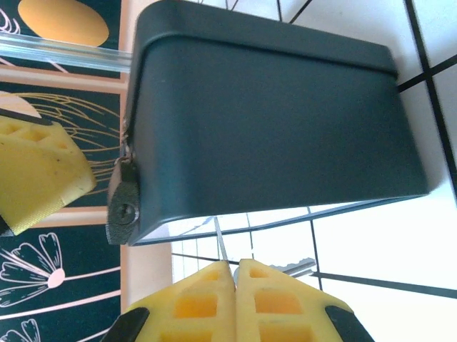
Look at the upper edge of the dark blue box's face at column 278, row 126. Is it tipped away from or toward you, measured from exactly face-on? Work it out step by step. Normal (right, down, forward): [0.37, -0.23, -0.90]
Result: Away from me
